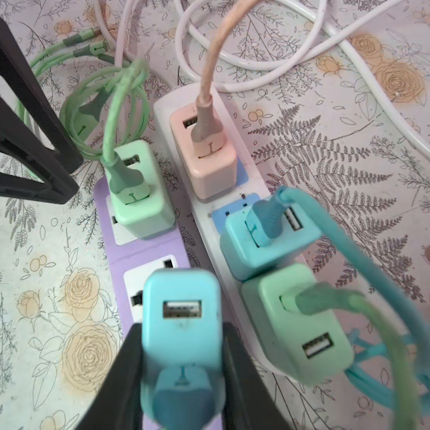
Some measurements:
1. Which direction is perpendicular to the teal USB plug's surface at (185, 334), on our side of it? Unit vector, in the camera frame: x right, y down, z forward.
x=0.11, y=-0.17, z=-0.98
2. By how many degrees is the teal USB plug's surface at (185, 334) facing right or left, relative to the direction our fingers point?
Left by 2 degrees
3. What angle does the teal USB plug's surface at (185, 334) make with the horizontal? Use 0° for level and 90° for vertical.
6 degrees
